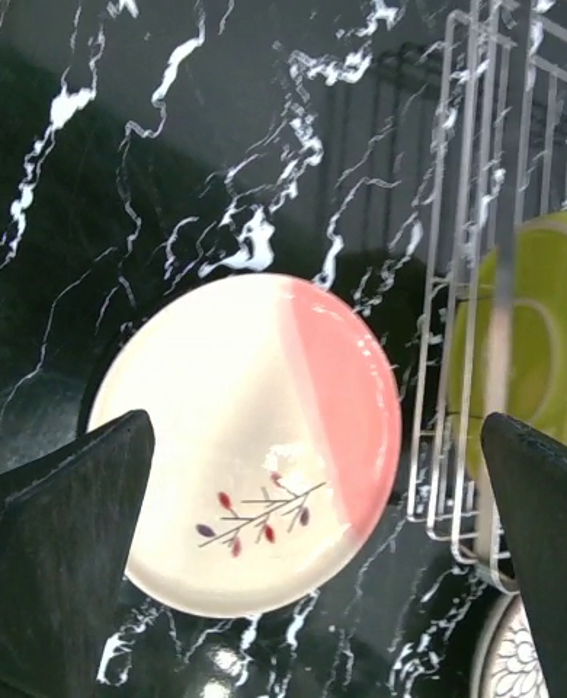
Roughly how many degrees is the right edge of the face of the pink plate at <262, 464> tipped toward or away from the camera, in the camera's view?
26 deg away
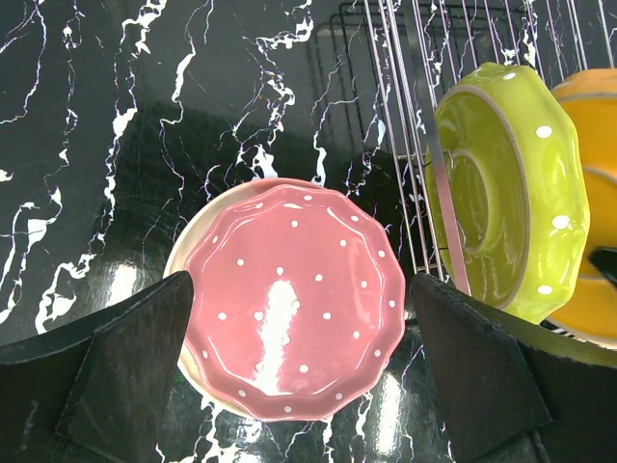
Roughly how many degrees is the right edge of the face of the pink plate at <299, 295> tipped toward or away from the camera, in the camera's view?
16 deg away
